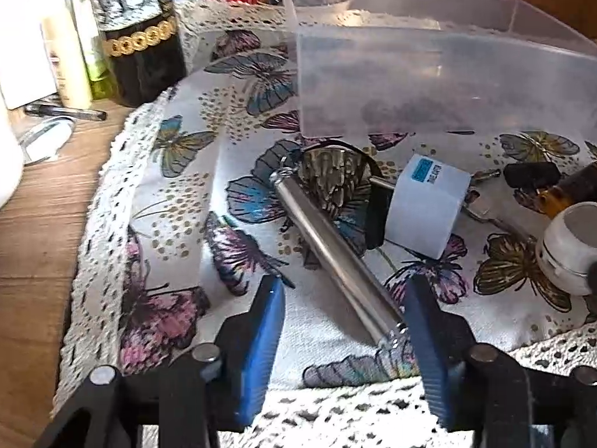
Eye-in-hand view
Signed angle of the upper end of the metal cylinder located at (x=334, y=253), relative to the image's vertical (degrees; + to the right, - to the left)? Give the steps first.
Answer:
Ends: upper (x=276, y=171); lower (x=394, y=334)
Result: -36
